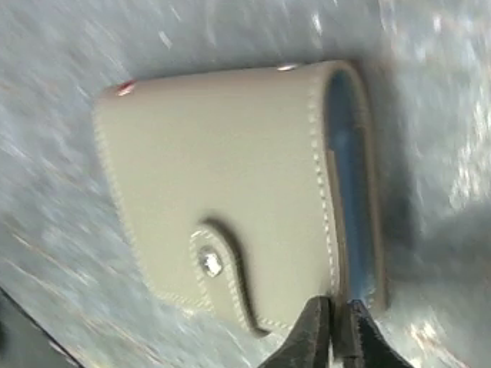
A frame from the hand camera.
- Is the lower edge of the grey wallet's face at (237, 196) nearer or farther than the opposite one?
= farther
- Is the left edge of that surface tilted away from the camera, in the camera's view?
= yes
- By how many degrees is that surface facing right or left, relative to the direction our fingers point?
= left by 40°
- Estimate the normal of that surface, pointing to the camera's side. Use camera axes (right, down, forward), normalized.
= [-0.71, 0.28, -0.65]
